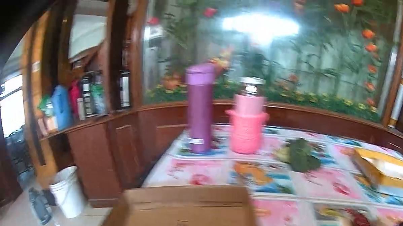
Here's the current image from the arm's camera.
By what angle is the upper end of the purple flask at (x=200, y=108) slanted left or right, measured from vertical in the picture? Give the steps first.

Ends: upper (x=202, y=63); lower (x=200, y=153)
Result: right by 1°

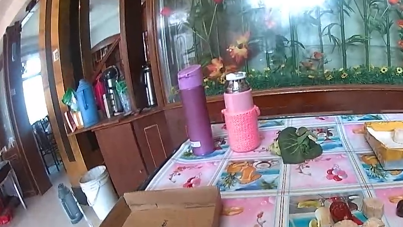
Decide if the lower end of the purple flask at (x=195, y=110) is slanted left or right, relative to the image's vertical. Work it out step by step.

Ends: lower (x=206, y=154); upper (x=187, y=66)
Result: right

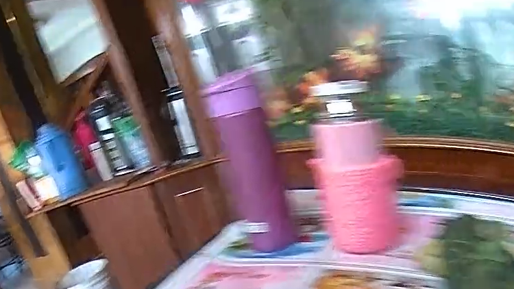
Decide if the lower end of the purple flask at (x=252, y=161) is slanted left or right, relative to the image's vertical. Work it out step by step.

Ends: lower (x=276, y=251); upper (x=225, y=74)
Result: right

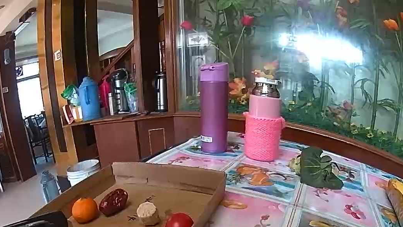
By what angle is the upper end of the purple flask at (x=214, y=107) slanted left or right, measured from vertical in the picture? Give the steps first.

Ends: upper (x=212, y=62); lower (x=214, y=153)
Result: left by 1°

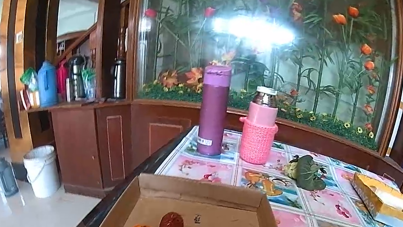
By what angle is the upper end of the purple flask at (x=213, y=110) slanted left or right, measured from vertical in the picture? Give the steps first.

Ends: upper (x=217, y=64); lower (x=208, y=155)
Result: right by 5°

